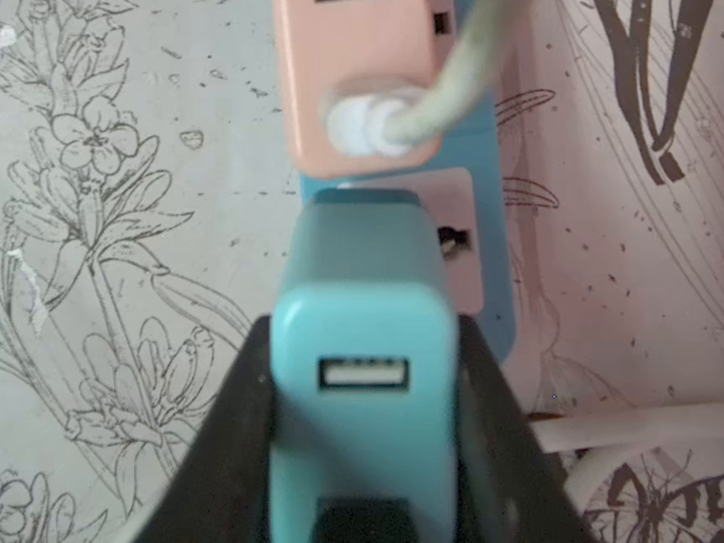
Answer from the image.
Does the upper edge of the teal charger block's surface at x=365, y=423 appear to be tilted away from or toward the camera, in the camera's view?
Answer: toward the camera
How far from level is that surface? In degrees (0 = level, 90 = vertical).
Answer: 5°
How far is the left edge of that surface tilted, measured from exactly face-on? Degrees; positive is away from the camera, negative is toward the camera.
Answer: 1
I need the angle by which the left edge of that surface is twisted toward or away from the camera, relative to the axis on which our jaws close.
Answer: 0°
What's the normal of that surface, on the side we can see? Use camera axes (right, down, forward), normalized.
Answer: (-0.01, 0.37, -0.93)
